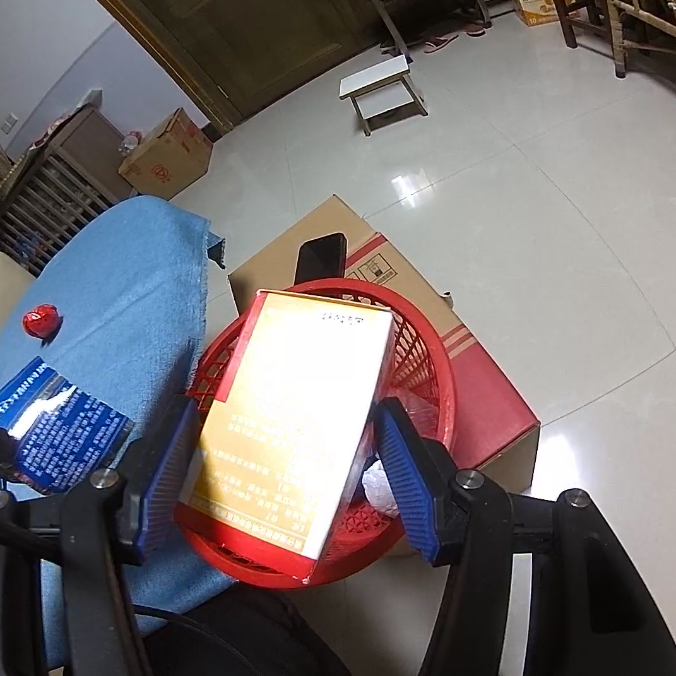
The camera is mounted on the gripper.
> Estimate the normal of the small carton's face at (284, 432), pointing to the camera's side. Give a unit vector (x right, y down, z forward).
(-0.14, -0.37, -0.92)
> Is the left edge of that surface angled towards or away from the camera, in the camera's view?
away
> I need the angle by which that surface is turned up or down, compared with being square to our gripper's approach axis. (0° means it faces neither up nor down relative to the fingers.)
43° up
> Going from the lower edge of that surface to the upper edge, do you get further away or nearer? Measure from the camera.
further away
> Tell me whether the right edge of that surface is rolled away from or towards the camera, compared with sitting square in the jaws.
towards
